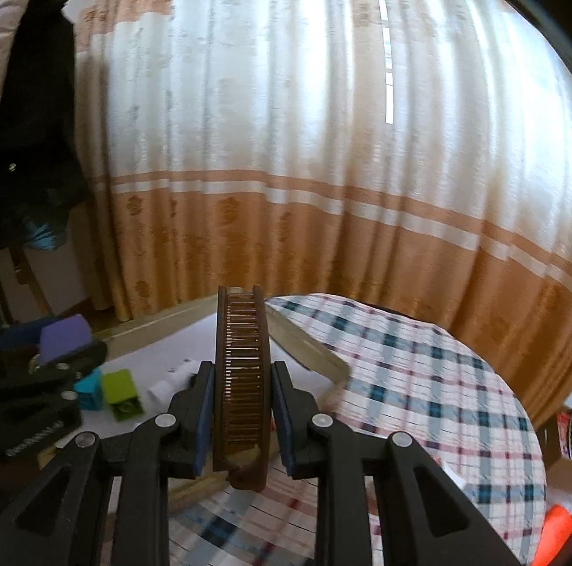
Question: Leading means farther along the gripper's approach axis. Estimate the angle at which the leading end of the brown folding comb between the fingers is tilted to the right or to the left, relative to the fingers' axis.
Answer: To the right by 1°.

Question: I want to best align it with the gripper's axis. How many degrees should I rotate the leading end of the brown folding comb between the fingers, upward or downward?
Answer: Turn it downward by 35°.

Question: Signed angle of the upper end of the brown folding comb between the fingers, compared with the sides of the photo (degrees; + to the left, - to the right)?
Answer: -1

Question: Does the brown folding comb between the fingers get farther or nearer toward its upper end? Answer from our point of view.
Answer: Farther.

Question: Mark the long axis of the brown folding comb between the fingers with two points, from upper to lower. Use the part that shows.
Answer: (243, 285) and (240, 491)

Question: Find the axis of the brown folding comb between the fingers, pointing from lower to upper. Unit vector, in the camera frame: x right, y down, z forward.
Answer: x=-0.10, y=-0.72, z=0.69

